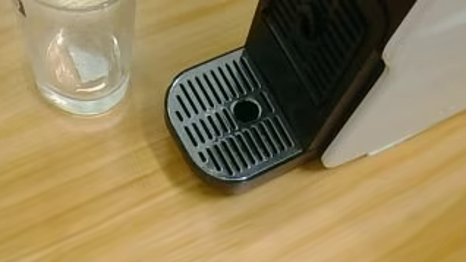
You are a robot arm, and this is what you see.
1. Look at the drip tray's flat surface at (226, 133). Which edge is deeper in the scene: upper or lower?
the upper edge
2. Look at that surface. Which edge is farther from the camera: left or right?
the right edge
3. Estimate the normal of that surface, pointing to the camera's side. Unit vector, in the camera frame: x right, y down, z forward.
(0.25, -0.55, -0.80)
